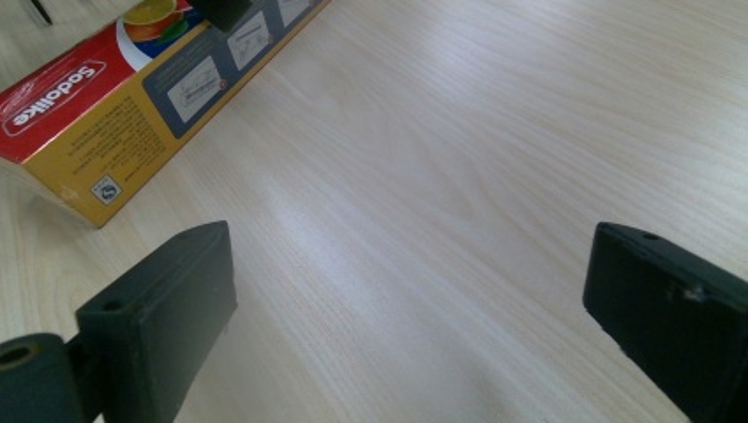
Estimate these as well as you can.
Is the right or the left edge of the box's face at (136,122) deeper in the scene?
the right edge
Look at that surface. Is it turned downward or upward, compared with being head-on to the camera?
downward
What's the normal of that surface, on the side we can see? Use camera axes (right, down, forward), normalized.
(0.89, 0.30, -0.34)
